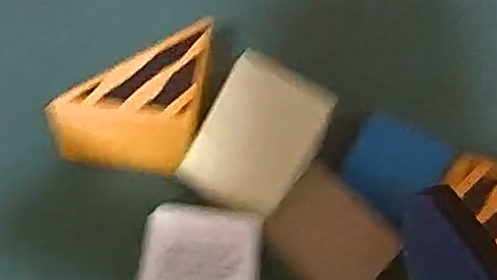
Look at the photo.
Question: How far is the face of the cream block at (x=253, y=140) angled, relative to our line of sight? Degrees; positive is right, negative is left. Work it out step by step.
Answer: Normal (right, down, forward): x=-0.32, y=0.10, z=-0.94
Result: -18

